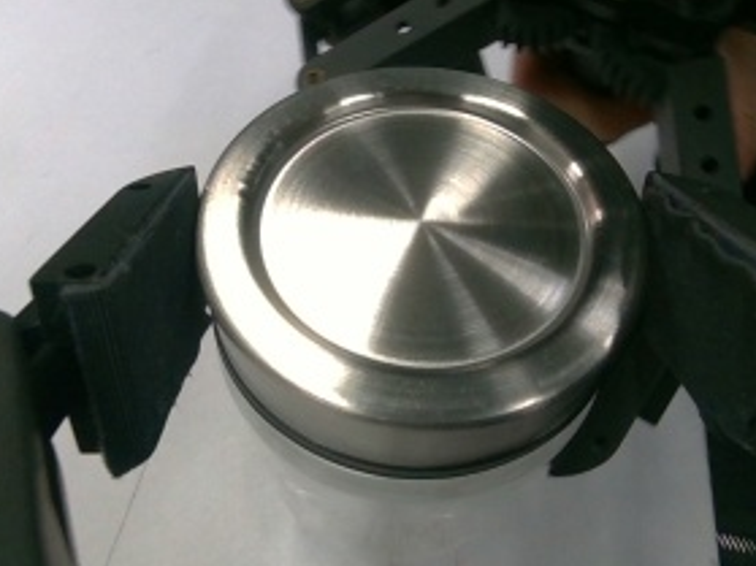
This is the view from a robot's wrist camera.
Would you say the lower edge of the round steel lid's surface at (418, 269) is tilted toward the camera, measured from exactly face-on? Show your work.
Normal (right, down, forward): x=0.01, y=-0.46, z=-0.89
Result: yes

